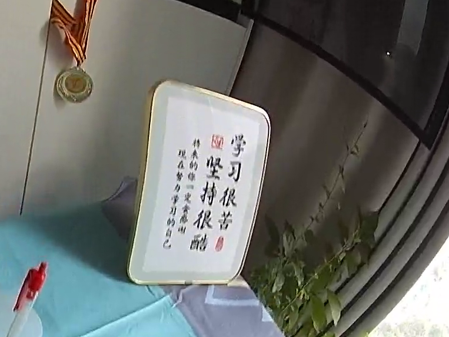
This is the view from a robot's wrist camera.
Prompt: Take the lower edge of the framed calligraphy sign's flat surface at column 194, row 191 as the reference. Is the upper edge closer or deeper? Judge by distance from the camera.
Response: closer

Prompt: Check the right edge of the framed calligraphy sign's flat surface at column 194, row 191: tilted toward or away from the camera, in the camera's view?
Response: away

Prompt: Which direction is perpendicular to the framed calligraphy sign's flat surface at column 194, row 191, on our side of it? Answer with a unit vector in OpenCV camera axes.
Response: [0.63, 0.18, -0.76]

